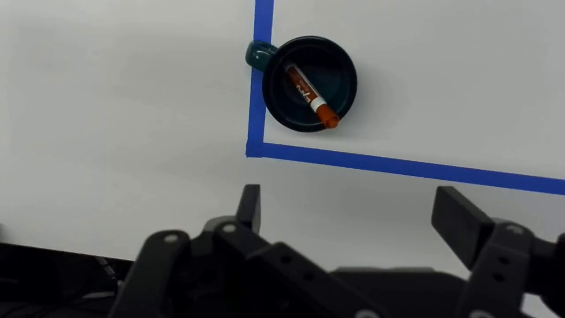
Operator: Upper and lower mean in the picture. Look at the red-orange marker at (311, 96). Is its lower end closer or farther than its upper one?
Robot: Closer
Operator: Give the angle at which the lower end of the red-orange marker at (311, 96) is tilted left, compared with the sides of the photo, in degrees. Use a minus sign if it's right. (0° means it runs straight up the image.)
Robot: -38
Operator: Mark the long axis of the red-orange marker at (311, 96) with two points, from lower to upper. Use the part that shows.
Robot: (335, 127) and (287, 64)
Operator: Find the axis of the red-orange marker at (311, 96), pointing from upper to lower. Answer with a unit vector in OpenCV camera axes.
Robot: [0.43, 0.72, -0.55]
